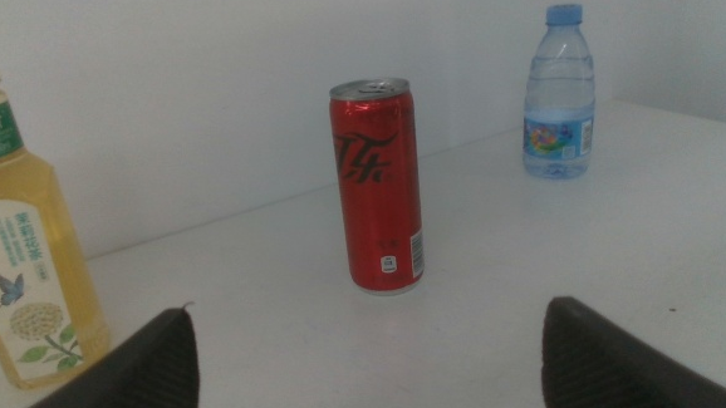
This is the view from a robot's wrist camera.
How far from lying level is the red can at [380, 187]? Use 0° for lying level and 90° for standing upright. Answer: 86 deg
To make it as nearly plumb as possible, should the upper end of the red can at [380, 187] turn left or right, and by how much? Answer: turn it right by 2 deg
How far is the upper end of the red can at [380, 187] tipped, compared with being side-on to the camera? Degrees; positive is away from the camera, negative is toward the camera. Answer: -29
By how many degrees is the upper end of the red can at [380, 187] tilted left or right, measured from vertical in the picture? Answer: left by 7 deg
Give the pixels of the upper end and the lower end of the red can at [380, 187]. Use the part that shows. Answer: [367, 80] and [394, 293]
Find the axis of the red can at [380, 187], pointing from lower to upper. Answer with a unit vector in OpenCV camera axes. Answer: x=-0.13, y=-0.87, z=-0.48
